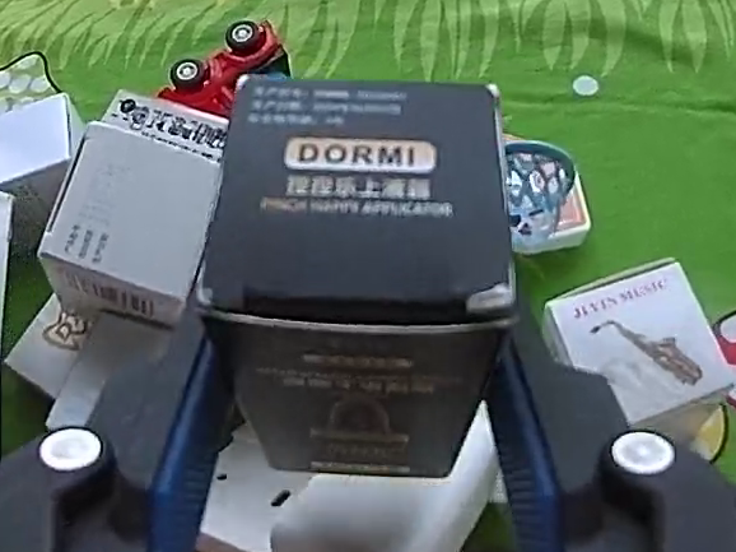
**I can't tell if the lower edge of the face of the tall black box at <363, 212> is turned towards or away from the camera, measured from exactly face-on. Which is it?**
Towards the camera

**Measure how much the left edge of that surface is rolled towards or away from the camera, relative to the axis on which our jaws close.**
Away from the camera by 3°

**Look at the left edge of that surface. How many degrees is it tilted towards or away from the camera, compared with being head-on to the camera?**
Away from the camera by 3°

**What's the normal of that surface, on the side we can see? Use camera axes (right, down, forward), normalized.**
[-0.04, -0.48, -0.88]

